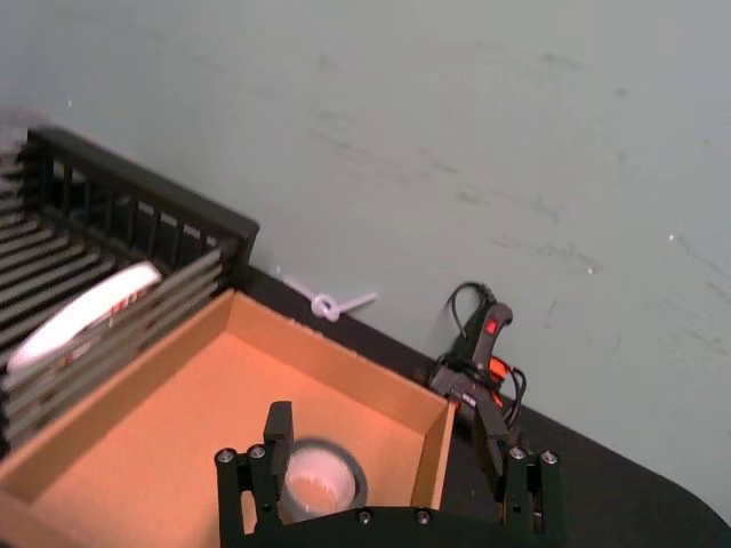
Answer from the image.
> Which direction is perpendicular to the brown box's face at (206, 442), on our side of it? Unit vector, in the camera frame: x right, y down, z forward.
[0.34, -0.82, -0.45]
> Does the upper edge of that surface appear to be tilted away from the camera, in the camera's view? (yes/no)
yes
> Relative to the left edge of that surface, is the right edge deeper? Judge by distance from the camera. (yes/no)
yes
